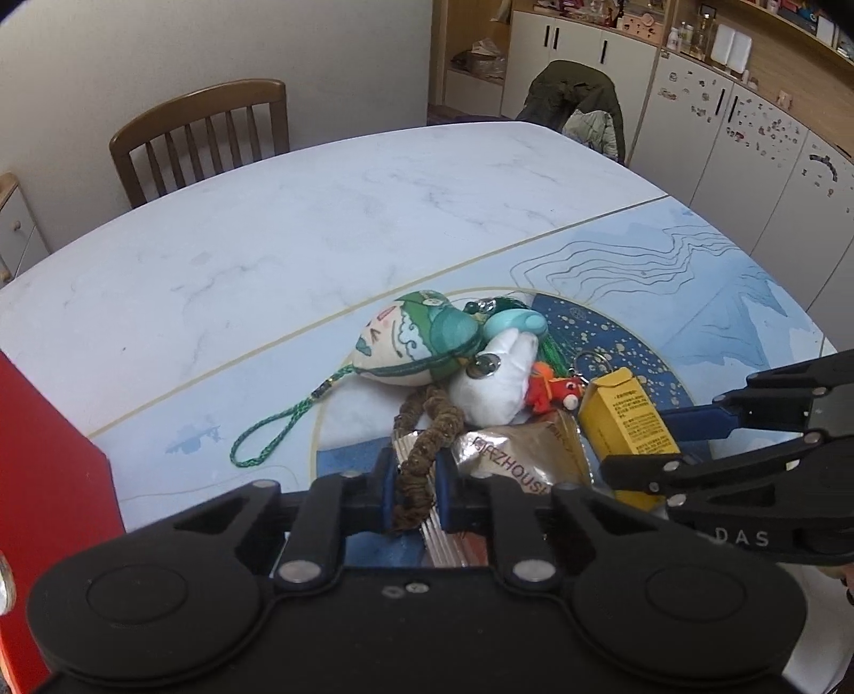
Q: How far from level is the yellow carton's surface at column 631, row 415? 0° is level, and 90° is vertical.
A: 1°.
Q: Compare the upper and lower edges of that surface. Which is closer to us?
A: Lower.
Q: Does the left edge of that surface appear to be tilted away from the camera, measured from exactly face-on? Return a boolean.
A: False
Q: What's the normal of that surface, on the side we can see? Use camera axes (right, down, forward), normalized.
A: (0.07, -0.65, -0.76)
